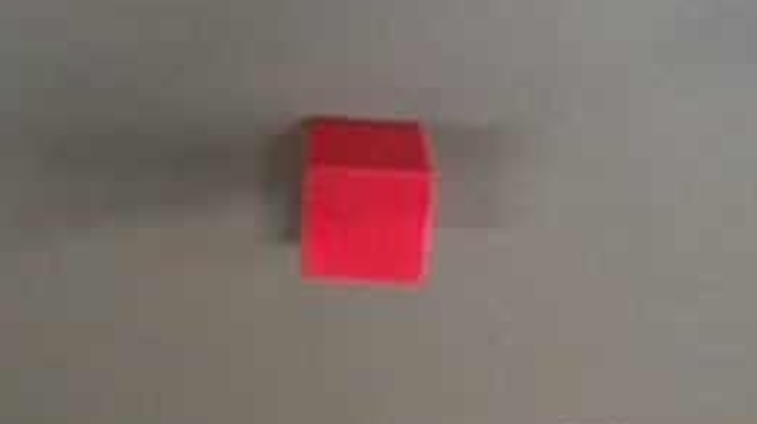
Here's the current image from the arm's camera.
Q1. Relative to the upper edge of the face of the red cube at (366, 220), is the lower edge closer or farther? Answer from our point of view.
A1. farther

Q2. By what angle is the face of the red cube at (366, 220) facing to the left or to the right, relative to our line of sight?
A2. right by 4°

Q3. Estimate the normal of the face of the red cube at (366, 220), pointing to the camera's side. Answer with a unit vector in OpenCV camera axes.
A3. (0.07, 0.41, -0.91)

